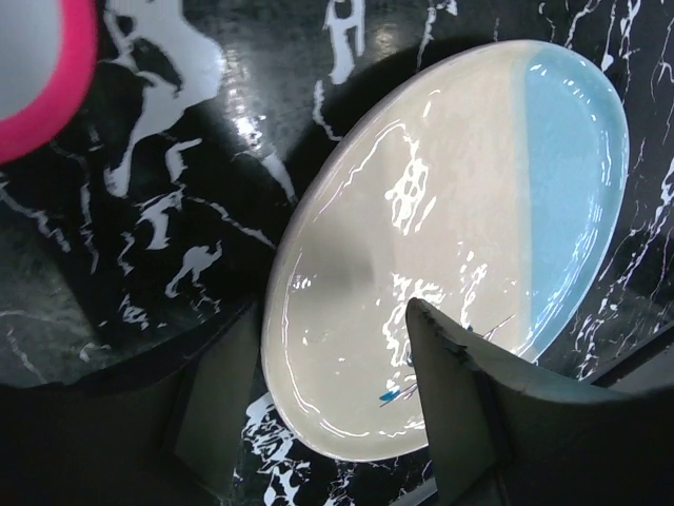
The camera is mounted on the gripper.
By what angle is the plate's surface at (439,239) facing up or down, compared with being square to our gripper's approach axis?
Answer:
Up by 21°.
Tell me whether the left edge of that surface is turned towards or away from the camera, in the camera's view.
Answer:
Towards the camera.
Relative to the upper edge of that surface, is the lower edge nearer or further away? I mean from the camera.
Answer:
Further away.
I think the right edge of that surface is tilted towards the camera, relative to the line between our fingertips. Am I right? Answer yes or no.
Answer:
No.
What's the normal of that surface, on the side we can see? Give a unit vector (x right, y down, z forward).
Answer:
[0.46, 0.42, -0.78]
